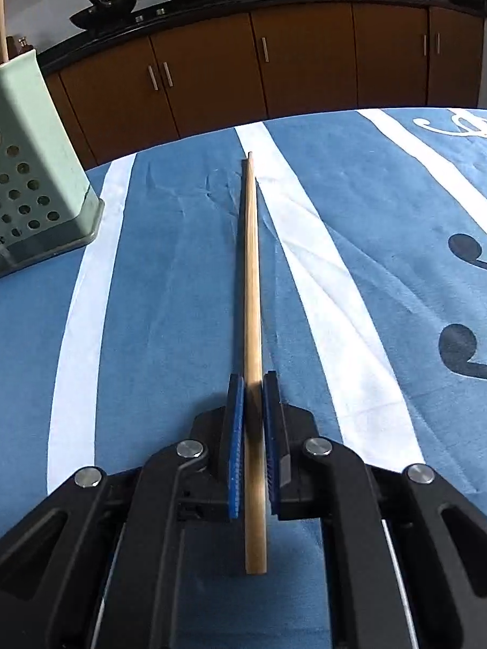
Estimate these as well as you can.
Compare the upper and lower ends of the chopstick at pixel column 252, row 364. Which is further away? Upper.
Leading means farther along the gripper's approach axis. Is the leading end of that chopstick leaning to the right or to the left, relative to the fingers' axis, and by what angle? 1 degree left.
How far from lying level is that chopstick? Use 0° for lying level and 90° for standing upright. 0 degrees.
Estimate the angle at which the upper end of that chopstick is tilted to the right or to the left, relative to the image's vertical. 1 degree left.
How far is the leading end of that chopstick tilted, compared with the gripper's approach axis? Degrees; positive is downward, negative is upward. -36
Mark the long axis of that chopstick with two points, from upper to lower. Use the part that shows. column 250, row 152 and column 256, row 573
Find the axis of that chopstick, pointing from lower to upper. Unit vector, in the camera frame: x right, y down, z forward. (0.01, -0.82, 0.57)
